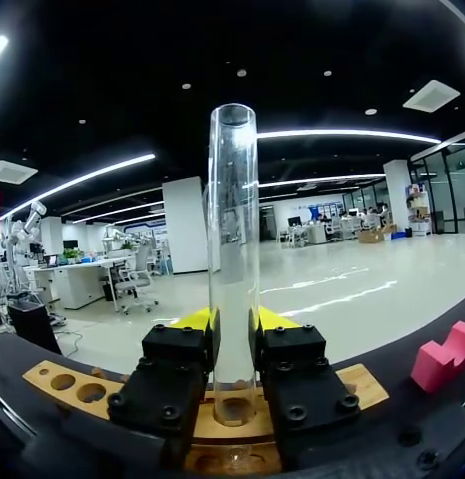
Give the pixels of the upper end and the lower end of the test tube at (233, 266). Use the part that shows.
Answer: (233, 104) and (235, 425)
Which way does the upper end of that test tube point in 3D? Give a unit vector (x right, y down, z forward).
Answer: x=0.00, y=-1.00, z=0.06
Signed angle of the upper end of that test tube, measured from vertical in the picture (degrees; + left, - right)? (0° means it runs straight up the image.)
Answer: 0
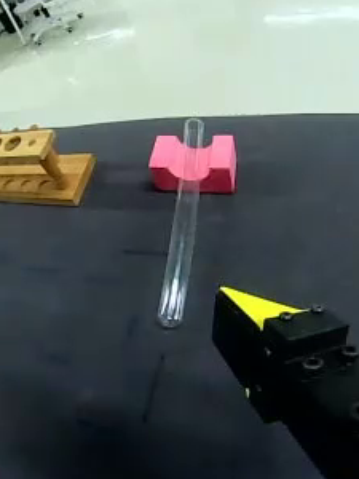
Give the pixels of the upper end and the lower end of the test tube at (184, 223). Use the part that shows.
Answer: (195, 118) and (167, 328)
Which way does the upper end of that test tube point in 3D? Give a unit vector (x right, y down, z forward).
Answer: x=0.13, y=-0.94, z=0.31
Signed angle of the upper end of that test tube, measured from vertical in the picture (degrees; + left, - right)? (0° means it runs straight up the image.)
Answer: -7
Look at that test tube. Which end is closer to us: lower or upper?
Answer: lower
